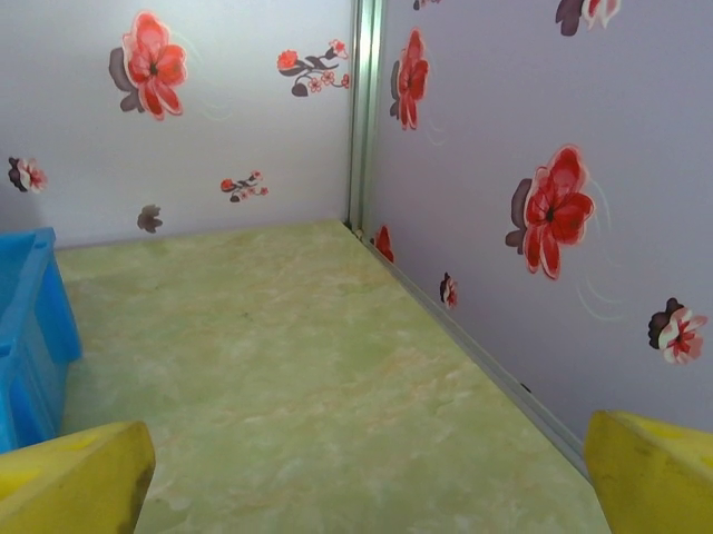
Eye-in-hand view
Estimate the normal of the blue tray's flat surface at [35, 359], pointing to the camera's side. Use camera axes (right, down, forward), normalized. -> (0.89, -0.11, 0.44)
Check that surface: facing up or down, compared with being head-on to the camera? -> up
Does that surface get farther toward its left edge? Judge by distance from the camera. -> no
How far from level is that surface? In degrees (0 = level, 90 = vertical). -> 85 degrees
